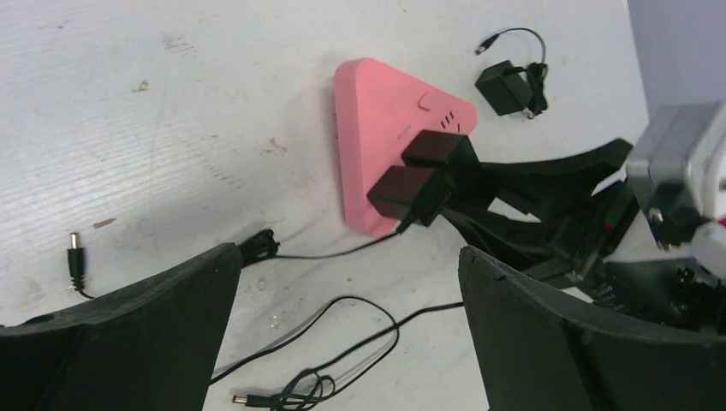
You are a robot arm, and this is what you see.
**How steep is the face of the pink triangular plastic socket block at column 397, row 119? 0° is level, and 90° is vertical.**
9 deg.

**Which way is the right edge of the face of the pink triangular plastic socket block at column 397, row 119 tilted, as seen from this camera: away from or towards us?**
Away from us.

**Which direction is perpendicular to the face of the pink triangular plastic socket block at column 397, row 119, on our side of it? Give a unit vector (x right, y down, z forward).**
(0.56, 0.13, -0.82)

